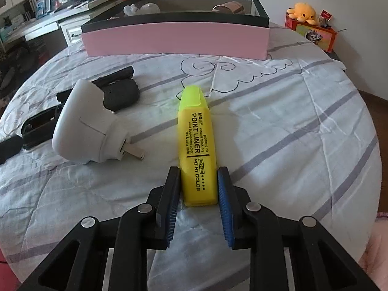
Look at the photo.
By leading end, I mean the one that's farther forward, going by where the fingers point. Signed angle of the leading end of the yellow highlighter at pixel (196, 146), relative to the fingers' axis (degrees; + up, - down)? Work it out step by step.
Ends: upper (190, 85); lower (201, 206)
Axis, lower to upper (right, down, forward): [-0.08, -0.90, 0.42]
Fingers: [0.01, -0.36, 0.93]
Result: 44
